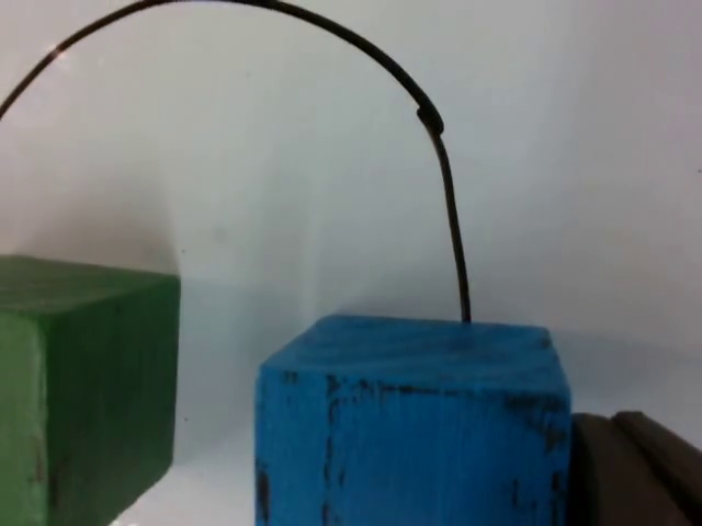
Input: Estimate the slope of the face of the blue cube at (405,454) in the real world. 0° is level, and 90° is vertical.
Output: 3°
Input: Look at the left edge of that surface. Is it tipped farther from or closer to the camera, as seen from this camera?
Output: Farther
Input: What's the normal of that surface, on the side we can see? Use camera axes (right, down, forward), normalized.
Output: [-0.22, 0.05, -0.97]
